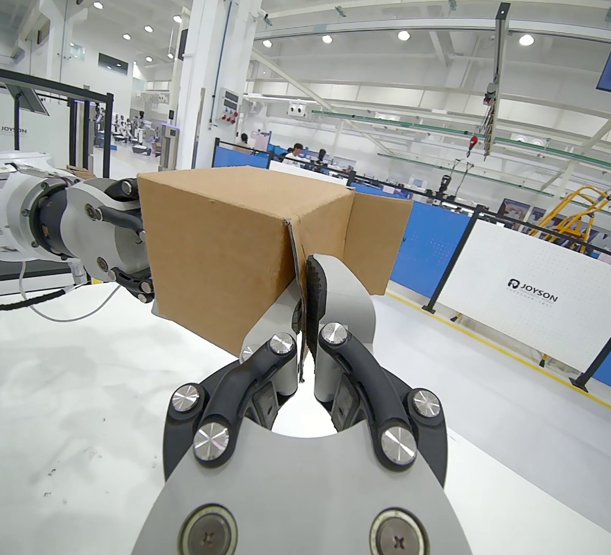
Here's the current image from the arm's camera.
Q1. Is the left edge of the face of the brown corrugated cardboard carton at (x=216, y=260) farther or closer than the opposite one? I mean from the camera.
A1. Farther

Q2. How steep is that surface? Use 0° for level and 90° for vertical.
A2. 83°

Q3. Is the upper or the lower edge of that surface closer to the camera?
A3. Upper

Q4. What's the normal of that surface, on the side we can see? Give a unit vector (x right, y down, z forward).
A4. (-0.40, 0.38, -0.83)

